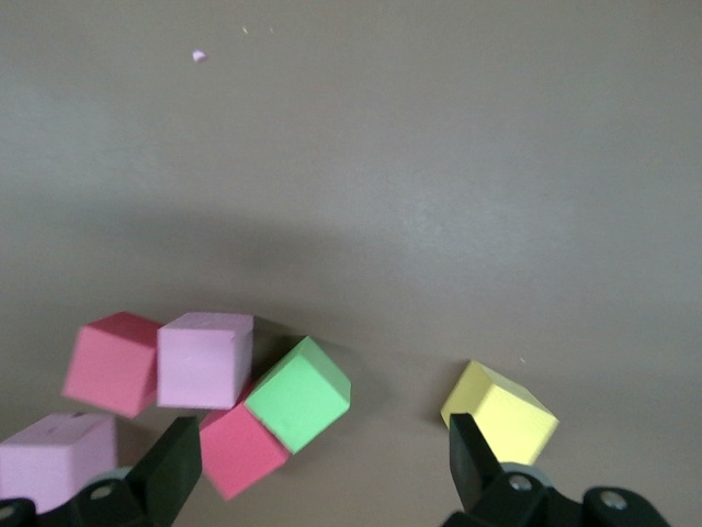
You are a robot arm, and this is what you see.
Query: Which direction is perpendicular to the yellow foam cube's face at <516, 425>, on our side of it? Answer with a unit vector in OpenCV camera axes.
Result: x=-0.03, y=0.05, z=-1.00
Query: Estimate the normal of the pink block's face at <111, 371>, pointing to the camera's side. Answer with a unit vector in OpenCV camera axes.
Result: x=-0.02, y=0.10, z=-0.99
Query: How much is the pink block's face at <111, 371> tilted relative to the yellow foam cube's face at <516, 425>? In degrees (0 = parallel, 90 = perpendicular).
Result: 3 deg.
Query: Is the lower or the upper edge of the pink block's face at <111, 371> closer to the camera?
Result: Upper.
